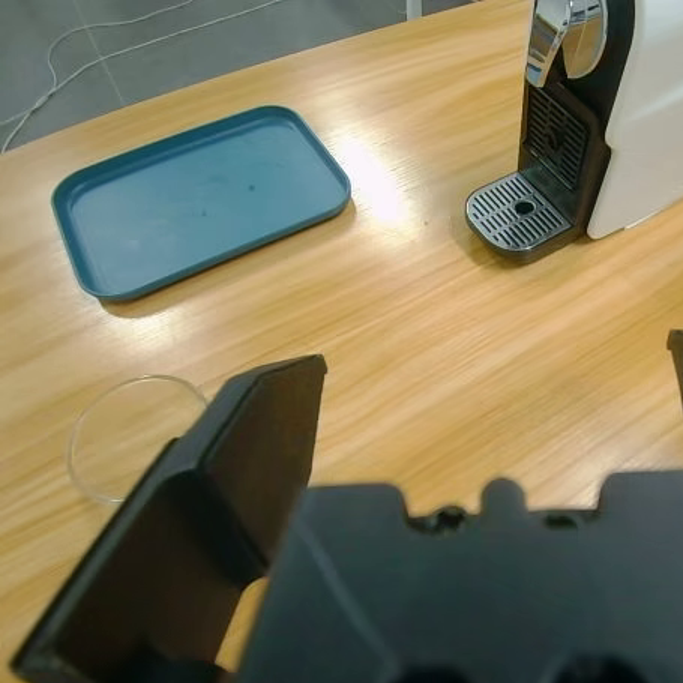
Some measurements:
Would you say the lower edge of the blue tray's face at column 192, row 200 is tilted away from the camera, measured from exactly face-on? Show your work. Normal (right, down, forward): [-0.21, -0.51, -0.83]
Result: no
